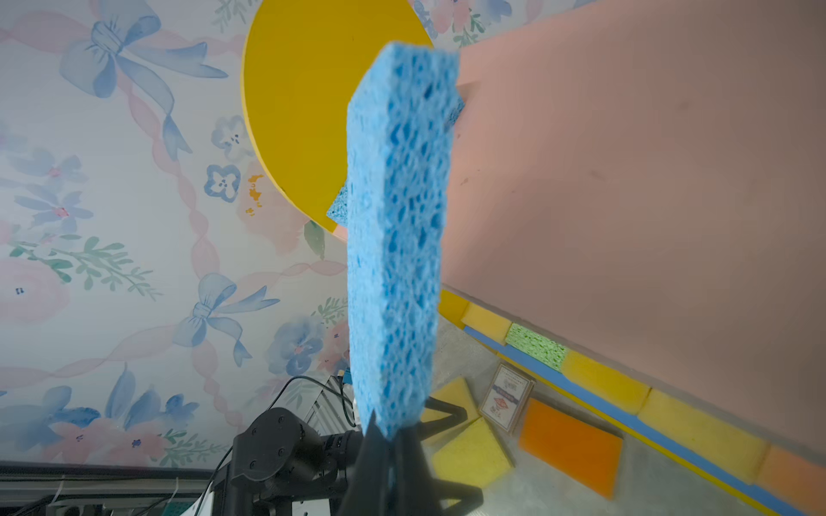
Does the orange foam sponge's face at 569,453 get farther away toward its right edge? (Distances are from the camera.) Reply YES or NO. NO
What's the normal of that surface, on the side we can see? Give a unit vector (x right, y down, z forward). (-0.56, -0.45, -0.69)
